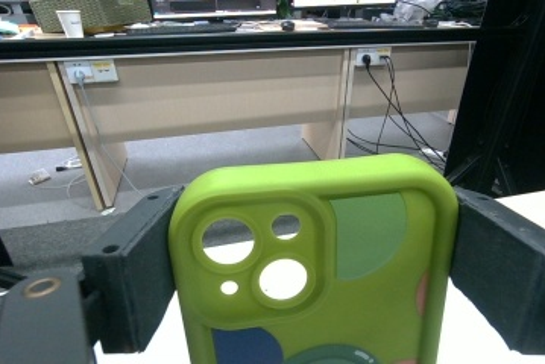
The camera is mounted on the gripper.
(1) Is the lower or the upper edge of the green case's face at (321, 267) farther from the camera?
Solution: the lower edge
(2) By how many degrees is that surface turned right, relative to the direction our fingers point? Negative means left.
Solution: 5
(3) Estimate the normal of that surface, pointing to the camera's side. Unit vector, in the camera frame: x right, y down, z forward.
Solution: (0.05, 0.26, -0.96)
